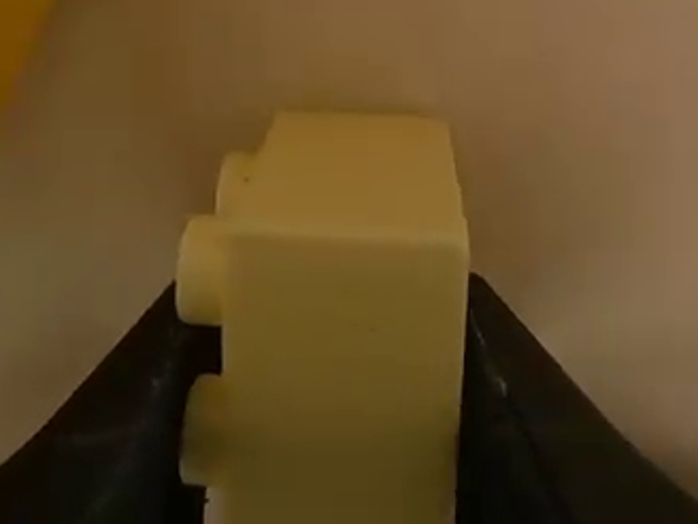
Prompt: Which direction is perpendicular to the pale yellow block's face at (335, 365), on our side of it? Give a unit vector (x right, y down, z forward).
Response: [-0.02, 0.43, -0.90]

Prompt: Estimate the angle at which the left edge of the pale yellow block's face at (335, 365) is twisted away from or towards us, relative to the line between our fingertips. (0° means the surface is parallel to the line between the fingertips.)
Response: 3 degrees away

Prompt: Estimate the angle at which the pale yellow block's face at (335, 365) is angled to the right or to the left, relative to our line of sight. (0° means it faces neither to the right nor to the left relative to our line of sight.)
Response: 3 degrees left

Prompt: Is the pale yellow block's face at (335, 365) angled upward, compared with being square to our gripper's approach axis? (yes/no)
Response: yes

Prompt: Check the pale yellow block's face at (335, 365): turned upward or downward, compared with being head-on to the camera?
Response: down

